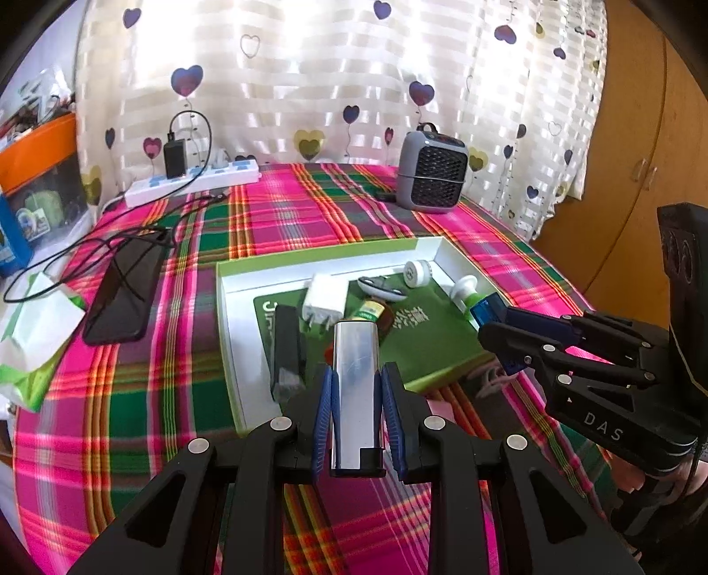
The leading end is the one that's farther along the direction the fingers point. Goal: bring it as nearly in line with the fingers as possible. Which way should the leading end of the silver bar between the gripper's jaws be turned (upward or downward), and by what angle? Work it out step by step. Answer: Ends: upper (355,320); lower (357,477)
Axis, lower to upper (right, down, forward): (-0.01, -0.73, 0.68)
Fingers: (-0.01, -0.22, 0.98)
Result: turn it 34 degrees down
